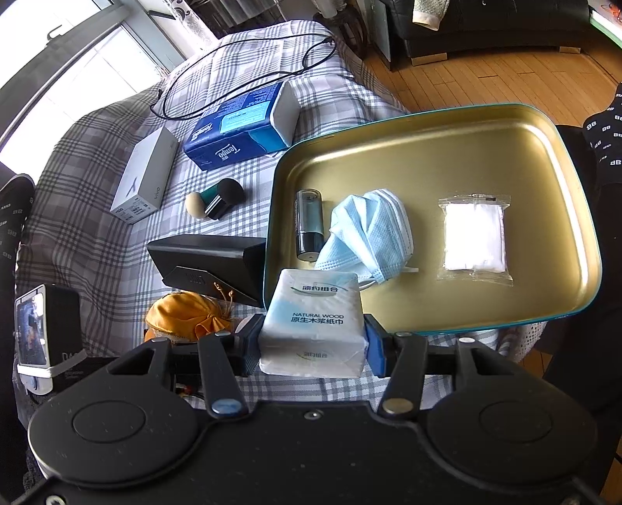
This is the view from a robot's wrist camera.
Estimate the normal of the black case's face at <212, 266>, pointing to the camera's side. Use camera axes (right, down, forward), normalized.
x=-0.41, y=0.52, z=-0.75
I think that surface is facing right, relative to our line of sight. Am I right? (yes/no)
no
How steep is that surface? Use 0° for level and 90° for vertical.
50 degrees
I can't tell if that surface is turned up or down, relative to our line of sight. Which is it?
down
